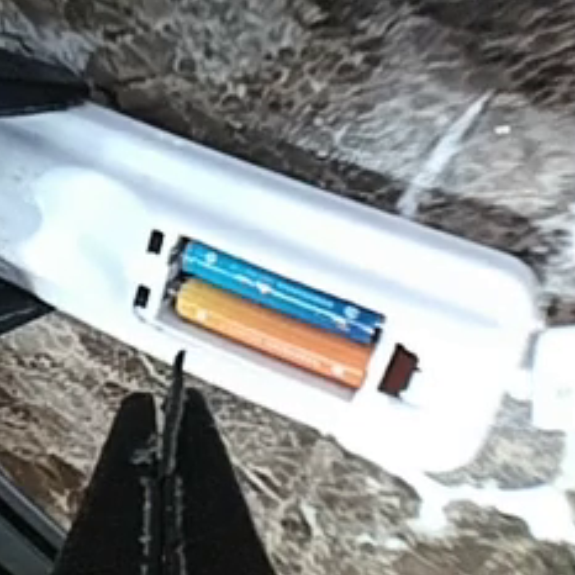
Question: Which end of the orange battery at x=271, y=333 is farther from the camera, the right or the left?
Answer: Left.

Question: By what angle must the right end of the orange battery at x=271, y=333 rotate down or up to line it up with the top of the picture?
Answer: Turn it up by 21 degrees.

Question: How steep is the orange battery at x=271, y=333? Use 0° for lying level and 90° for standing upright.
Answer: 0 degrees.

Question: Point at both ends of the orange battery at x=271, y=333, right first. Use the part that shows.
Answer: x=367, y=369 and x=176, y=295

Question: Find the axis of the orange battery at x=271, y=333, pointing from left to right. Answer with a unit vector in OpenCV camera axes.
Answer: (0.92, 0.35, -0.19)

